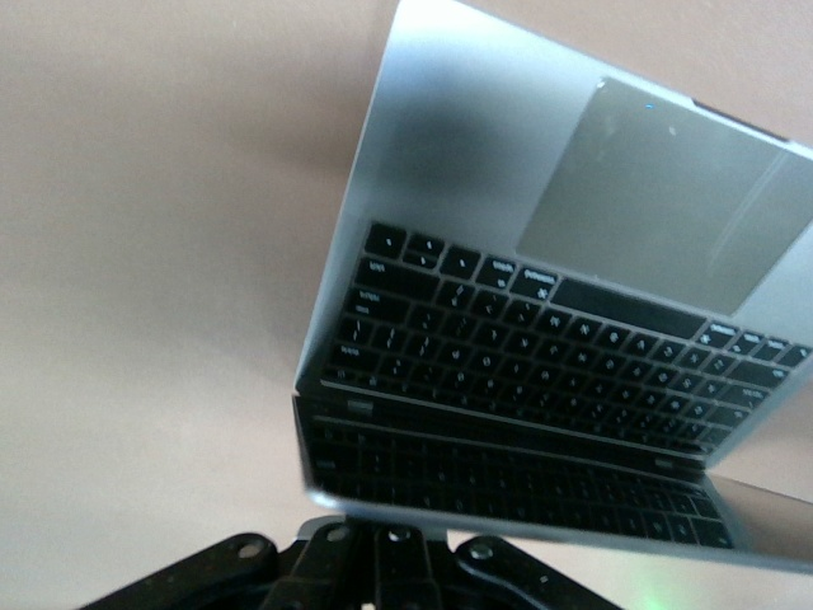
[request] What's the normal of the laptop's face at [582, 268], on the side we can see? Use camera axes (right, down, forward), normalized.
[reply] (0.05, 0.56, -0.82)
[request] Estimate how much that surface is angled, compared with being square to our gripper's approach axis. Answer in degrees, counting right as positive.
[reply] 3
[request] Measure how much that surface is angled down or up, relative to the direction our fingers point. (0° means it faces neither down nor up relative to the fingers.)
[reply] 30 deg down
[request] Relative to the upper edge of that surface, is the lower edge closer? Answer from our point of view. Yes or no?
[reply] No
